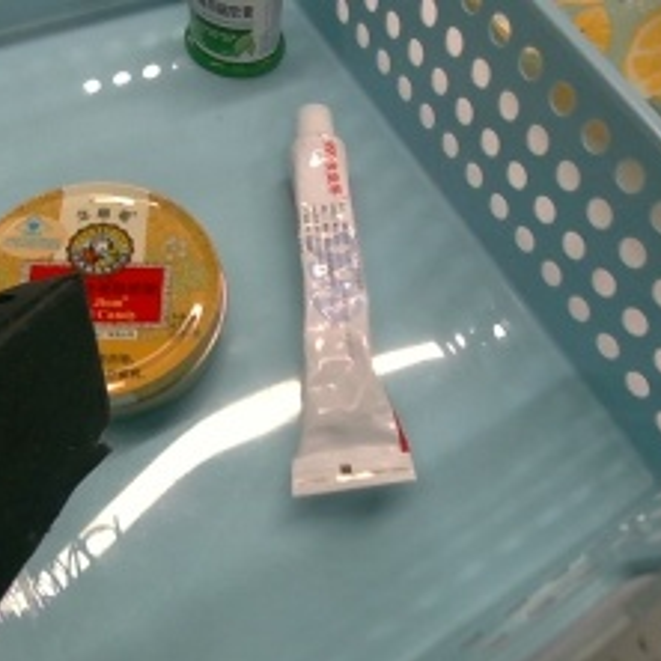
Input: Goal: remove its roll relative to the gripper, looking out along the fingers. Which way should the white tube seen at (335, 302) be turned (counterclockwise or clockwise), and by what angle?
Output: Turn it 9° clockwise.
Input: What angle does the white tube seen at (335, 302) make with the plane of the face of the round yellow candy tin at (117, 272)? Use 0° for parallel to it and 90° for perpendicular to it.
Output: 2°.
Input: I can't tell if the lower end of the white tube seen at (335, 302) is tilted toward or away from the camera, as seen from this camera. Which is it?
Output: Toward.
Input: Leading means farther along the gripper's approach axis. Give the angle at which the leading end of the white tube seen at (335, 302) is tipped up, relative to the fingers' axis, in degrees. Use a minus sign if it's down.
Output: 51
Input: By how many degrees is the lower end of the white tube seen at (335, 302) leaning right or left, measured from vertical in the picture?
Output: 6° right.
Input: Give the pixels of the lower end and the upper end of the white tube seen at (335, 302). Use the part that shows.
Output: (356, 489) and (314, 104)
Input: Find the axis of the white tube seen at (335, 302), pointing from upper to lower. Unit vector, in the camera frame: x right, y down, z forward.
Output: (0.09, 0.91, -0.40)
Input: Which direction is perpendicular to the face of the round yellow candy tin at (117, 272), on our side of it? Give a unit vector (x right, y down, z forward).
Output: (0.08, -0.44, -0.89)
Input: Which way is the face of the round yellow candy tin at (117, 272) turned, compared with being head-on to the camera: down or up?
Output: Up.
